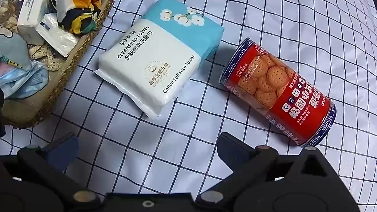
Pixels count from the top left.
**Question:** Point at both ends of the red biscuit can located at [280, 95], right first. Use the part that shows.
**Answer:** [326, 133] and [230, 59]

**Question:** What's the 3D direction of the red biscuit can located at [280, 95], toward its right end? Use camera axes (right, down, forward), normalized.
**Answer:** [0.76, 0.61, -0.22]

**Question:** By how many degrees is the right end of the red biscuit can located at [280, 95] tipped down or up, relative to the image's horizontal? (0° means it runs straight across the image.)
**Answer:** 38° down

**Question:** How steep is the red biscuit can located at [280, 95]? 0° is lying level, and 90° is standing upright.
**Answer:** 9°

